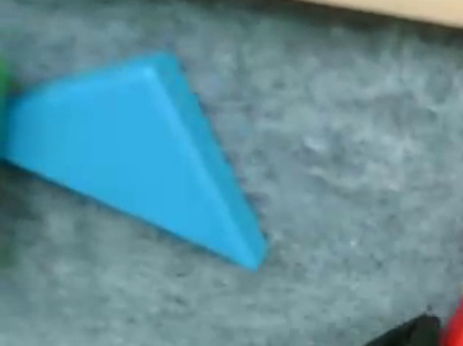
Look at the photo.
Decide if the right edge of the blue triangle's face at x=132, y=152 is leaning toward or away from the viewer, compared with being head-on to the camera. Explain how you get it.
Normal (right, down, forward): x=-0.28, y=0.45, z=-0.85
Result: toward
